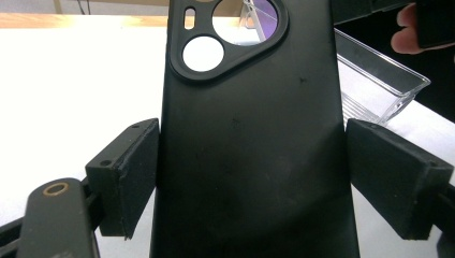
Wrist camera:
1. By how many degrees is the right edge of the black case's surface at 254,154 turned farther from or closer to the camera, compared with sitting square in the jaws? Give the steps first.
Normal (right, down, forward): [-0.02, -0.23, -0.97]
Line between the fingertips: [1.00, 0.00, 0.00]
Result: 1 degree closer to the camera.
